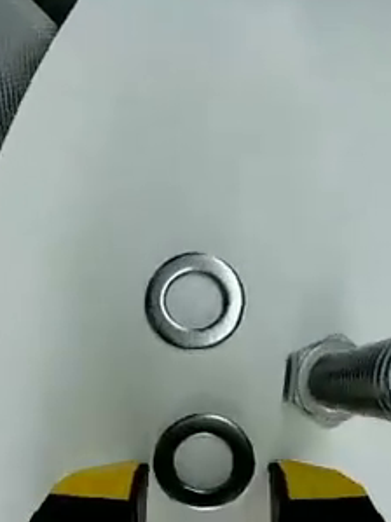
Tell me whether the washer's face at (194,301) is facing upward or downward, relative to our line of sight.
Upward.
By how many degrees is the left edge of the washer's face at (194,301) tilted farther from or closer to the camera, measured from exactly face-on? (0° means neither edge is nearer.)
Farther from the camera by 2°.
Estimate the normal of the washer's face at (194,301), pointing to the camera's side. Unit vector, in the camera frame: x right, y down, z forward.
x=-0.03, y=-0.32, z=-0.95
